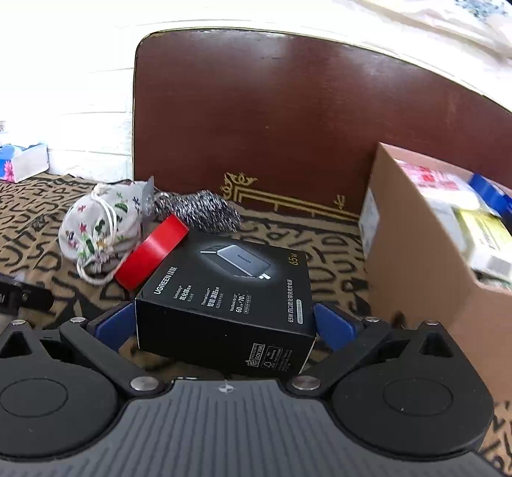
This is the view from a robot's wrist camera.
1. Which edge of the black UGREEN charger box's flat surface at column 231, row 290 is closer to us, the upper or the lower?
lower
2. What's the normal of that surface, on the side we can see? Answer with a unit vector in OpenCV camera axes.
x=0.16, y=-0.88, z=-0.45
